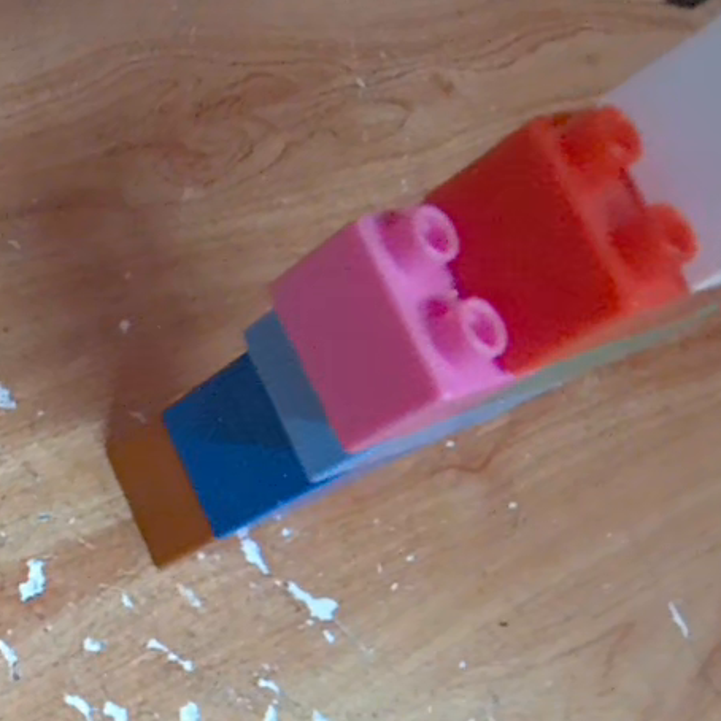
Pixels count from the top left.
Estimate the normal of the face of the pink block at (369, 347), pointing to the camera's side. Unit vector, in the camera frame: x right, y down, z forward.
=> (-0.62, 0.25, -0.75)
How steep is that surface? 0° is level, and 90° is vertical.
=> 79 degrees
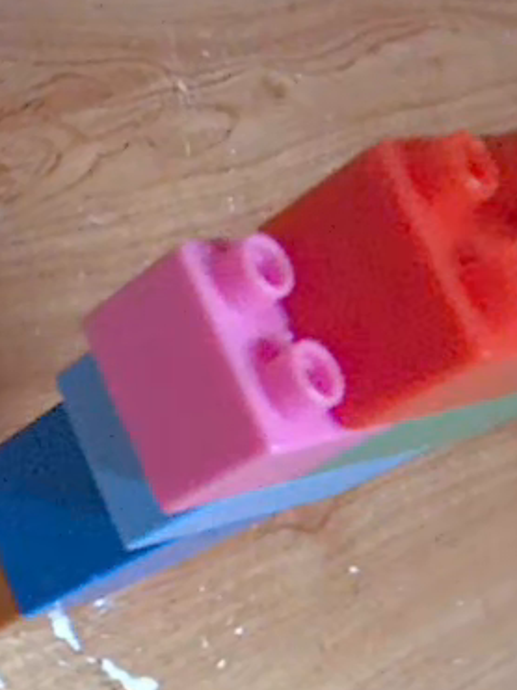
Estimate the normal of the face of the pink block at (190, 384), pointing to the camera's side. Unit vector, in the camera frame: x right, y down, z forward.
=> (-0.51, 0.17, -0.84)
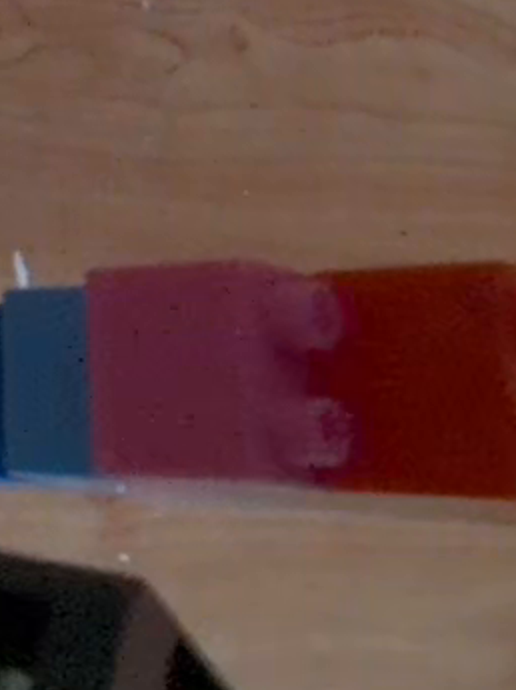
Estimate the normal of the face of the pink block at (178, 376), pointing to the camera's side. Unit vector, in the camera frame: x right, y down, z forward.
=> (-0.43, -0.03, -0.90)
